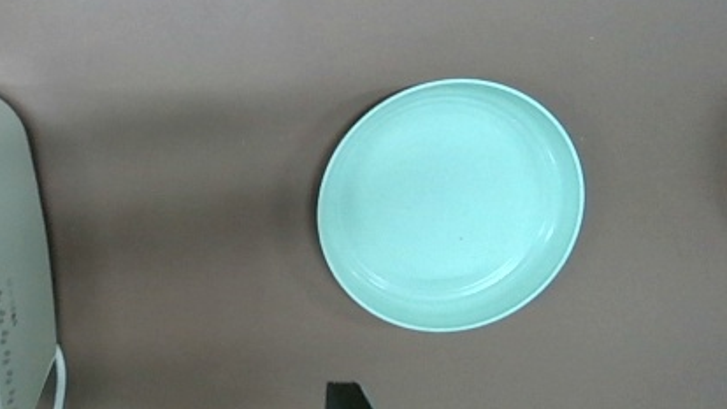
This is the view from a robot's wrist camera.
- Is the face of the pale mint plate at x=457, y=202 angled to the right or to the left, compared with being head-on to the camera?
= Right
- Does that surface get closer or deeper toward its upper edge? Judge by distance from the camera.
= Closer
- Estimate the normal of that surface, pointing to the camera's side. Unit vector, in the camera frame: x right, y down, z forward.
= [0.23, 0.30, -0.92]
